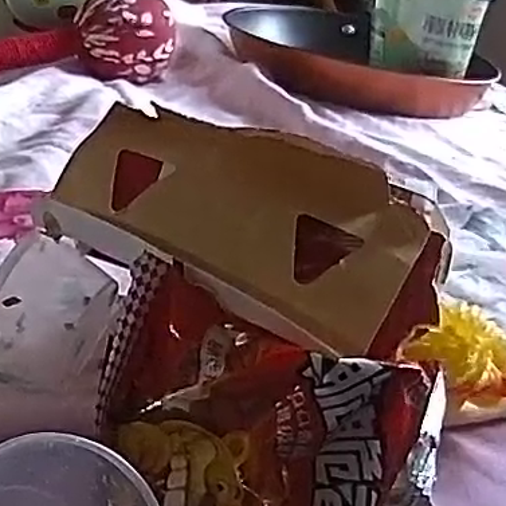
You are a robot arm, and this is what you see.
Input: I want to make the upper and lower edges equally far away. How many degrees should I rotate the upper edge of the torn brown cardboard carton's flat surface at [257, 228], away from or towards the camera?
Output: turn it 33° towards the camera
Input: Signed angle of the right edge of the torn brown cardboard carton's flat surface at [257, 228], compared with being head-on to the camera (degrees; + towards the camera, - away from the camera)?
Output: 11
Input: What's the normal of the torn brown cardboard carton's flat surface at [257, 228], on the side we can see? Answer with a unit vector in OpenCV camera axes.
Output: (-0.16, -0.52, -0.84)
